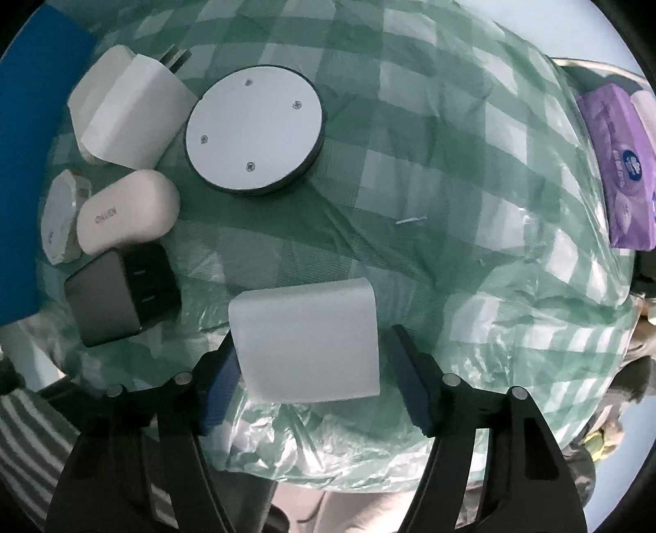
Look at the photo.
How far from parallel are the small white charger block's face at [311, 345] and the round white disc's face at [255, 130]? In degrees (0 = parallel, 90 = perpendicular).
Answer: 3 deg
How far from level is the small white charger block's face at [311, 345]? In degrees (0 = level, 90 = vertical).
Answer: 2 deg
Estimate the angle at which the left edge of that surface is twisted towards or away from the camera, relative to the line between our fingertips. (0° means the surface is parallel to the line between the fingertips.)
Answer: Away by 3 deg
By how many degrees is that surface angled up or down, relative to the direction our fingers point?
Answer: Up by 9 deg
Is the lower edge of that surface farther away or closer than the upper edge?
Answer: Farther away
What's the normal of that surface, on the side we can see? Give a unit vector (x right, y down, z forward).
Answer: [-0.02, 0.09, -1.00]
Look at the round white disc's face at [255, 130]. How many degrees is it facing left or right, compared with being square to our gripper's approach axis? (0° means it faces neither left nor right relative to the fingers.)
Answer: Left by 2 deg
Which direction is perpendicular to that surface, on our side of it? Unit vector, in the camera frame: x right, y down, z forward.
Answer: [0.01, 0.13, -0.99]
